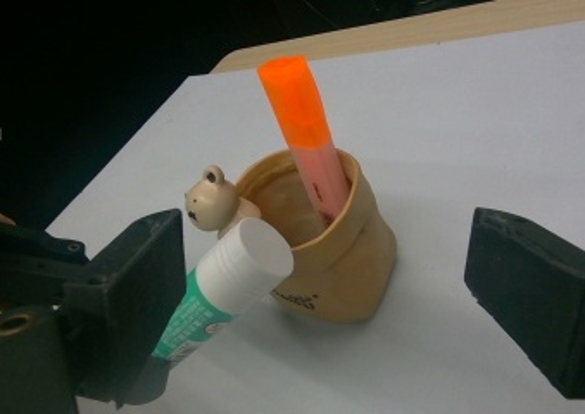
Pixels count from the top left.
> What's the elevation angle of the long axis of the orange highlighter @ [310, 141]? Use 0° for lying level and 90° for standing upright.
77 degrees
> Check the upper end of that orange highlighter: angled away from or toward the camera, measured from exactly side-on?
Toward
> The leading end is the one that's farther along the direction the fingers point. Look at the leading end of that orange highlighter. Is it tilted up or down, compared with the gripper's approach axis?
Down
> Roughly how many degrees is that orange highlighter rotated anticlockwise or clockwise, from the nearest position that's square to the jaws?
20 degrees anticlockwise
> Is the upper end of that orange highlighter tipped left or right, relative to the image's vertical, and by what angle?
19 degrees left
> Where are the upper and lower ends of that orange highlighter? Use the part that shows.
[281, 56] and [337, 222]
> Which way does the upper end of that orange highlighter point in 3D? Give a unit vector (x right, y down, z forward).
x=-0.32, y=-0.77, z=-0.56
